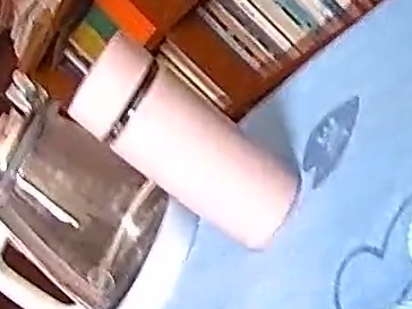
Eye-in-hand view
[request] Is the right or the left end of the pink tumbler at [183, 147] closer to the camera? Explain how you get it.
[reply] Ends: left [92, 64]; right [281, 224]
Axis, right to left (right, down, forward): [-0.78, -0.59, -0.21]
Result: the left end
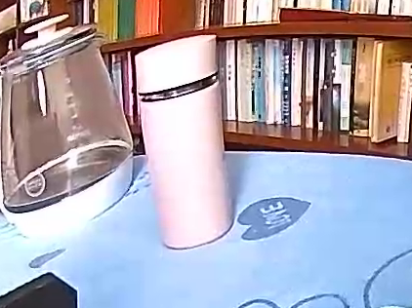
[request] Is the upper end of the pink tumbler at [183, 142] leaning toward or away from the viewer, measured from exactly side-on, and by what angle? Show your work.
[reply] Ends: upper [178, 38]; lower [197, 245]
Axis, lower to upper (right, down, forward): [-0.15, -0.95, -0.28]
Result: toward the viewer by 15°
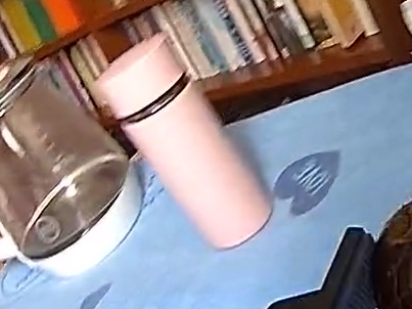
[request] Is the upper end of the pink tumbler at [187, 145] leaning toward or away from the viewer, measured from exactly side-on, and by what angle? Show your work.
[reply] Ends: upper [130, 48]; lower [248, 238]
Axis, lower to upper (right, down, forward): [-0.50, -0.79, -0.36]
Result: toward the viewer by 20°
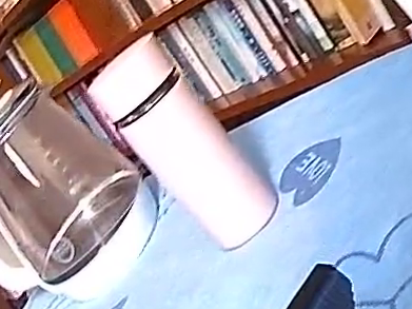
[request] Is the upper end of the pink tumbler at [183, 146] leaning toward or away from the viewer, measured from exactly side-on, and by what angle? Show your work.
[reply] Ends: upper [111, 59]; lower [260, 229]
Axis, lower to upper (right, down, forward): [-0.65, -0.70, -0.29]
Result: toward the viewer by 16°
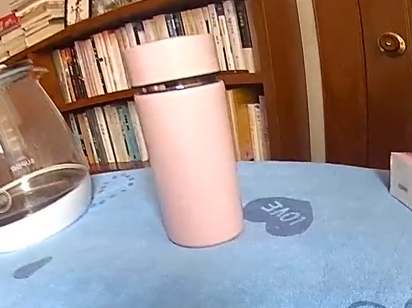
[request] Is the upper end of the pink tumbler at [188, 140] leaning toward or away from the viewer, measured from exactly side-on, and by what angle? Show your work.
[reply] Ends: upper [167, 38]; lower [208, 246]
Axis, lower to upper (right, down, forward): [-0.15, -0.95, -0.27]
Result: toward the viewer by 15°
